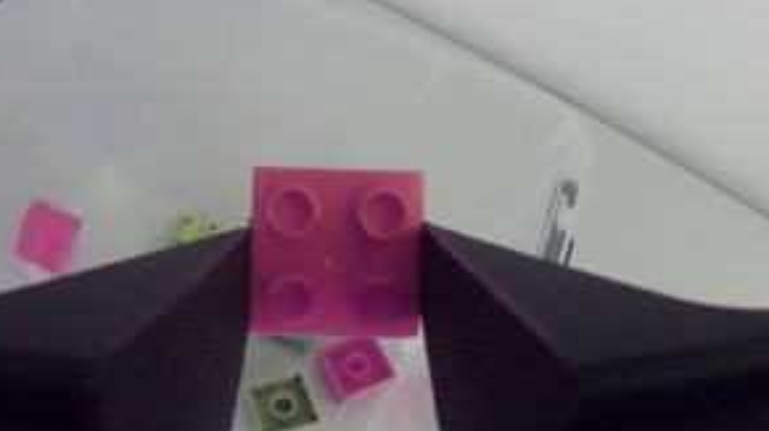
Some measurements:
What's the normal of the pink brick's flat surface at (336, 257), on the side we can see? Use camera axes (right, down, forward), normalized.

(0.06, 0.05, -1.00)

